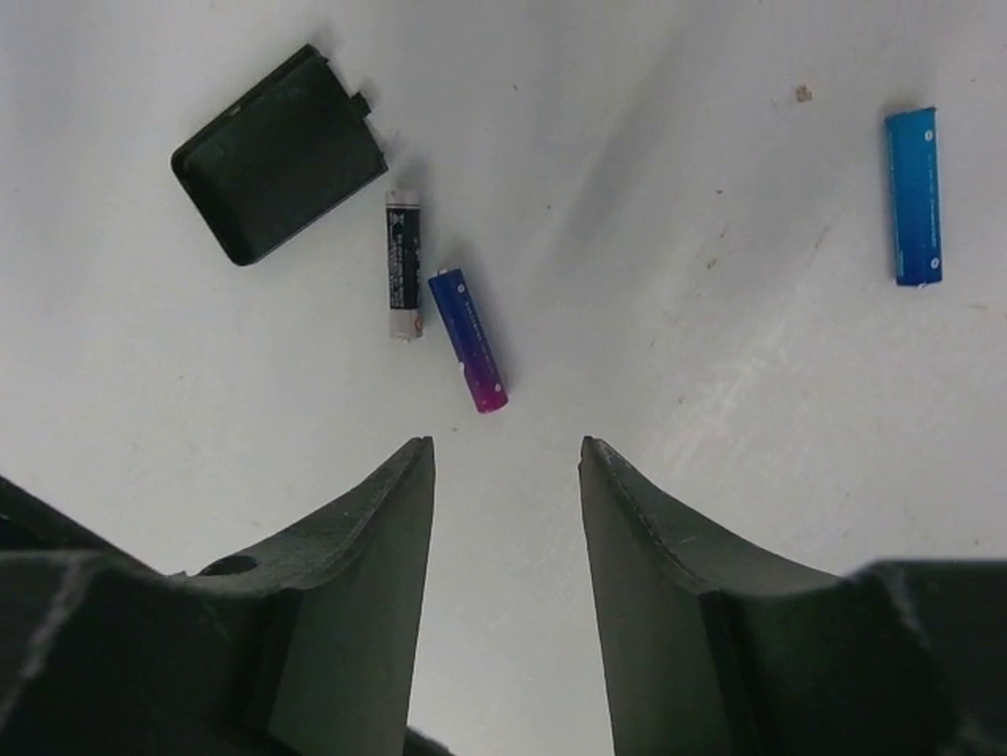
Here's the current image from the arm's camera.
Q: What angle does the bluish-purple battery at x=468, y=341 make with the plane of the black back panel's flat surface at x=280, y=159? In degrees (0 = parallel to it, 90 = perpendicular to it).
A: 3°
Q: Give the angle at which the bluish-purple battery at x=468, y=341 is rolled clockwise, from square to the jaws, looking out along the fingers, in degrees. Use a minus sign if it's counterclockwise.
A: -24
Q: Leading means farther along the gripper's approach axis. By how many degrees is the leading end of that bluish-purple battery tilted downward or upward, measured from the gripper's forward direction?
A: up by 50°
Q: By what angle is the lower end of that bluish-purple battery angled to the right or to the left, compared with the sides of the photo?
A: right by 20°
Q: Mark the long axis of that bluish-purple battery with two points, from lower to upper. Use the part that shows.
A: x=493, y=411 and x=443, y=270
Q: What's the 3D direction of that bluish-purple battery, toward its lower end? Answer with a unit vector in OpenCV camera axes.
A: (0.33, 0.93, 0.17)
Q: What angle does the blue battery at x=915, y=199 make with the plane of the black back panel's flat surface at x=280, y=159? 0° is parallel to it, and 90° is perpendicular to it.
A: 0°
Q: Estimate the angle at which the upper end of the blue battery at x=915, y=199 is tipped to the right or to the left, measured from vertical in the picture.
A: left by 4°
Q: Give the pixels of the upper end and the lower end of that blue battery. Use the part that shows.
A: x=909, y=109 and x=920, y=285
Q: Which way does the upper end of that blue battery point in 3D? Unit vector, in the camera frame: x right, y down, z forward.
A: (-0.23, -0.94, -0.24)
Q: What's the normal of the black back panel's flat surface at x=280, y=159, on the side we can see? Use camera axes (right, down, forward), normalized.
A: (-0.14, 0.27, -0.95)
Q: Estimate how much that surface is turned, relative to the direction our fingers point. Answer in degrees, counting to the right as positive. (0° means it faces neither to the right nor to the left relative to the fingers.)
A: -9
